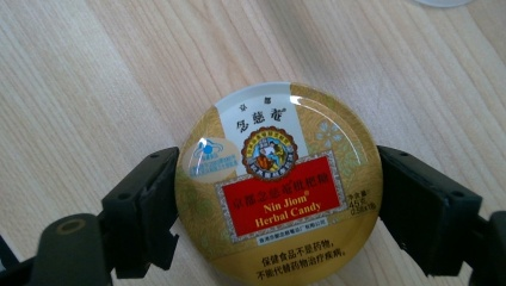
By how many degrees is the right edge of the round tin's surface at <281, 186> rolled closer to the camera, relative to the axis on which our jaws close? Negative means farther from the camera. 2
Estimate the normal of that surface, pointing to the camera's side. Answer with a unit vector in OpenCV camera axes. [-0.03, 0.02, -1.00]
